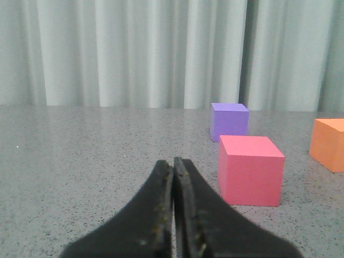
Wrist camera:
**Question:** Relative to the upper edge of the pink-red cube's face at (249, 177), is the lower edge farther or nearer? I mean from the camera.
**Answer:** Farther

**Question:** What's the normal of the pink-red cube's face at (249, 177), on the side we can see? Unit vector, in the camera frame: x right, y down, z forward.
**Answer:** (-0.07, 0.33, -0.94)

